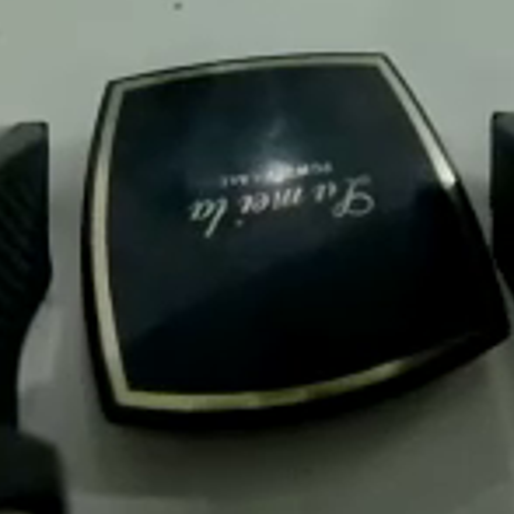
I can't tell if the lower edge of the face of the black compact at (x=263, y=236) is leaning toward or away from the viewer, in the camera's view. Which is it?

Toward

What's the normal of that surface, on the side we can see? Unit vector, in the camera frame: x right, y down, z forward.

[0.03, -0.29, -0.96]

